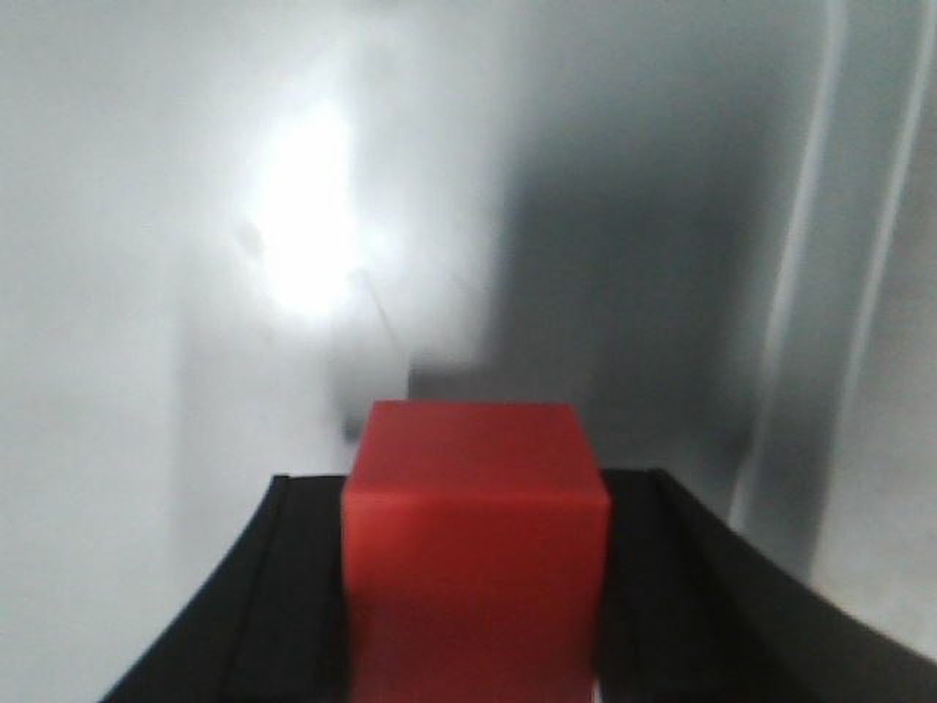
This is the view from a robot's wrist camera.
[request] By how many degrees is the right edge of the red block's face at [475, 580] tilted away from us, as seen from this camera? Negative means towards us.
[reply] 0
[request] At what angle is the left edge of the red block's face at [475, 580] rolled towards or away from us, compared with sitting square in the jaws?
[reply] Away by 1°
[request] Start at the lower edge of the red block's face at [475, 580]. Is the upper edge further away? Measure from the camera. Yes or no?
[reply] No
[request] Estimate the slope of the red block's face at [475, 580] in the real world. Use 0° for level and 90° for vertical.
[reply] 3°
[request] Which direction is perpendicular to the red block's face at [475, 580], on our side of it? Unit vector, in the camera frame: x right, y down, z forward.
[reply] x=-0.01, y=0.26, z=-0.96
